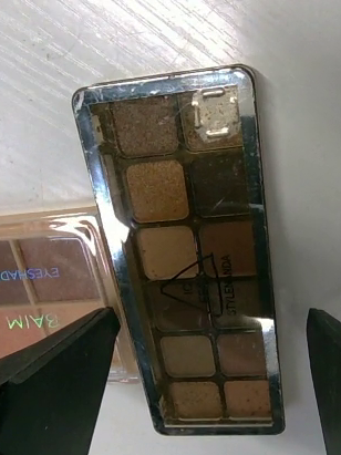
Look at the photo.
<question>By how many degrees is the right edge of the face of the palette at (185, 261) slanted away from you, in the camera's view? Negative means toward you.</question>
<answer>-11</answer>
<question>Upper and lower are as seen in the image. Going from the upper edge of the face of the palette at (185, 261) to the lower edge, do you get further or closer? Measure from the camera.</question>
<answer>further</answer>
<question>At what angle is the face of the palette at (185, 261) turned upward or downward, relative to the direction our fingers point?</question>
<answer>upward by 25°</answer>
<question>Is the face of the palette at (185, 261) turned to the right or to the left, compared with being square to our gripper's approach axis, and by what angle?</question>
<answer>to the left by 5°</answer>
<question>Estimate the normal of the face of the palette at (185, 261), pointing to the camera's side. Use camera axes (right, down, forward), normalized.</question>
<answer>x=-0.21, y=0.34, z=-0.92</answer>
